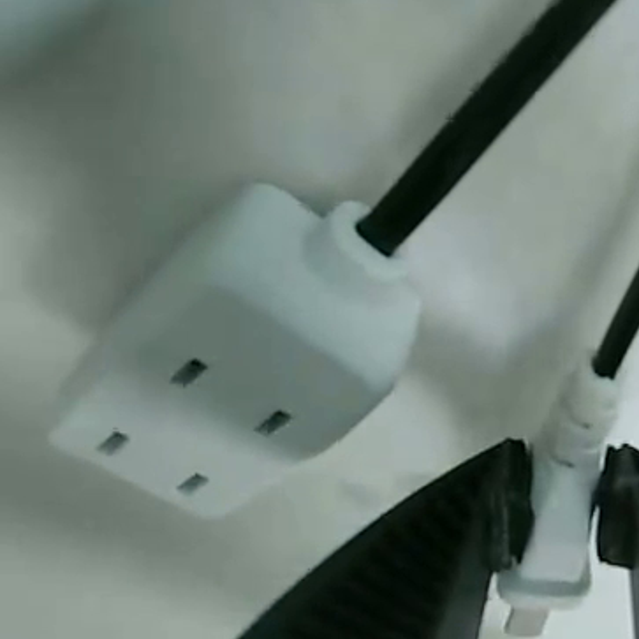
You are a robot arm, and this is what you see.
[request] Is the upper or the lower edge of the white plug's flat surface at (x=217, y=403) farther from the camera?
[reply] Lower
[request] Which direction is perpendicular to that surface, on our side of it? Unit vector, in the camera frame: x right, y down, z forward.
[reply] [-0.24, 0.61, -0.76]
